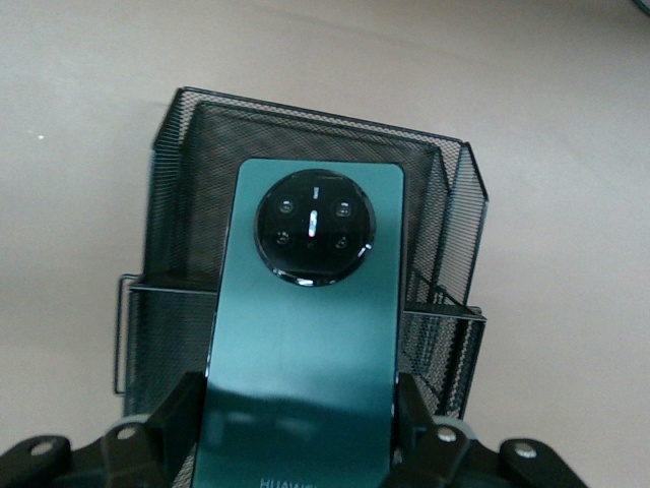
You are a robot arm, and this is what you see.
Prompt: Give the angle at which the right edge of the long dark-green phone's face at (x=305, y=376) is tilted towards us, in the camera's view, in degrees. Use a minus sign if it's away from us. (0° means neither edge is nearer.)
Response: 4

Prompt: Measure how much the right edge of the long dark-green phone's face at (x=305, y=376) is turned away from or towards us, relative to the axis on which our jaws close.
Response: Towards by 1 degree.

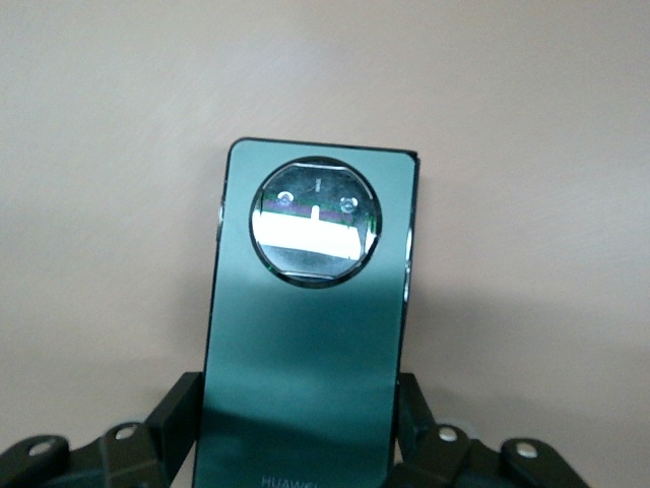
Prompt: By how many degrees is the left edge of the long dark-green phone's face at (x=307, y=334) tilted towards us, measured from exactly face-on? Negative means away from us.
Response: -5

